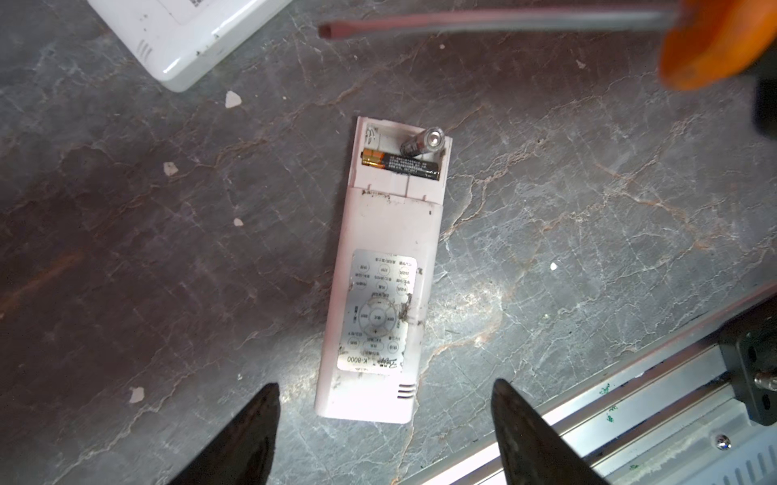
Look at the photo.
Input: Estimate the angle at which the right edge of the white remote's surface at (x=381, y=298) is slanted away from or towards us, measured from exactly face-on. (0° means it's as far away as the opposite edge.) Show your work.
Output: Normal (right, down, forward): x=0.14, y=0.01, z=-0.99
Result: Away by 7°.
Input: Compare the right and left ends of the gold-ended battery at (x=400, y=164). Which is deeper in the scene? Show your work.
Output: Ends: right (x=440, y=172); left (x=361, y=156)
Axis, left to right (right, down, forward): x=0.97, y=0.15, z=0.18
Result: Right.
